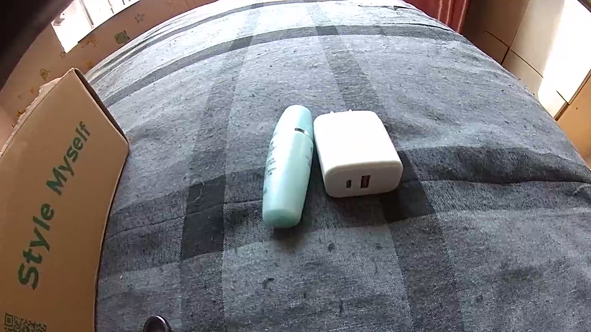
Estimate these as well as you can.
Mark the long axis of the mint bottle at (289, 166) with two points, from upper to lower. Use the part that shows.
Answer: (300, 105) and (280, 228)
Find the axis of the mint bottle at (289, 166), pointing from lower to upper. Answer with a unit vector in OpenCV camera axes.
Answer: (0.10, -0.79, 0.60)
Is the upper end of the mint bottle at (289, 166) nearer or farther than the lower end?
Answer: Farther
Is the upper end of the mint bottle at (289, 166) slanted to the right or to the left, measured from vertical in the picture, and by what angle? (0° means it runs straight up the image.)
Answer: Right by 9 degrees
